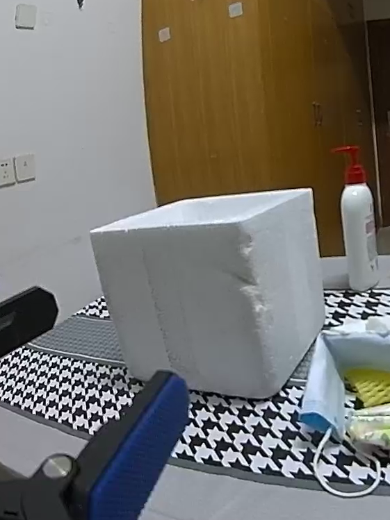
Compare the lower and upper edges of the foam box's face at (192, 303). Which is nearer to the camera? the upper edge
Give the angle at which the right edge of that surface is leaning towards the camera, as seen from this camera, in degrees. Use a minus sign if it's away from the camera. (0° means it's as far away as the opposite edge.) 35
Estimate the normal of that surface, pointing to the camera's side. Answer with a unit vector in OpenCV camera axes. [-0.53, 0.29, -0.80]
